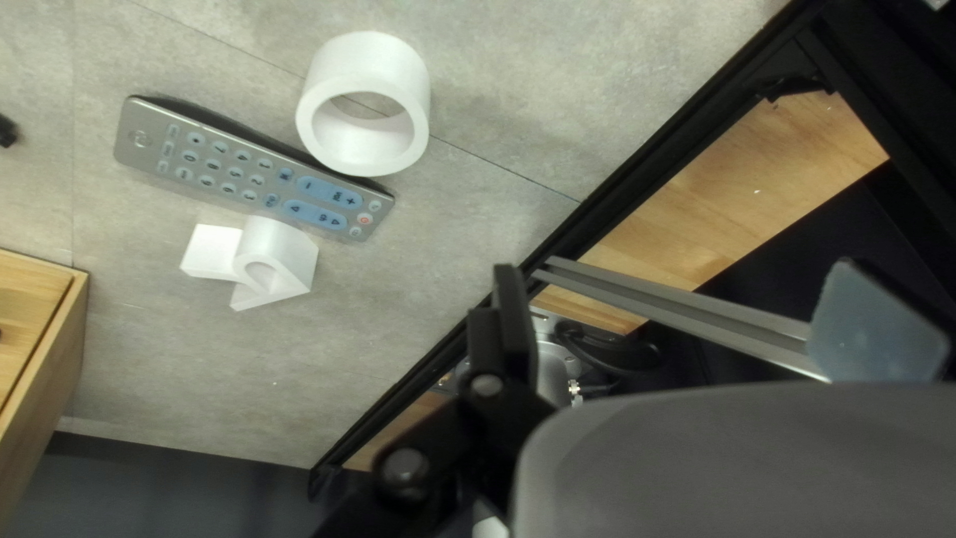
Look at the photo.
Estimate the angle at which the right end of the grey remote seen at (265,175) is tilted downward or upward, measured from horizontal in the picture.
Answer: down by 21°
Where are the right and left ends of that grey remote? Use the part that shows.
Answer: (387,222) and (118,119)
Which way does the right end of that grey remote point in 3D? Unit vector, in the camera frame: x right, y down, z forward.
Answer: x=0.81, y=0.30, z=0.50
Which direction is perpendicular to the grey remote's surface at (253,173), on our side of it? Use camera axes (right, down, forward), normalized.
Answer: x=0.11, y=0.78, z=-0.62
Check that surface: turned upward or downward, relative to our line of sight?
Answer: down
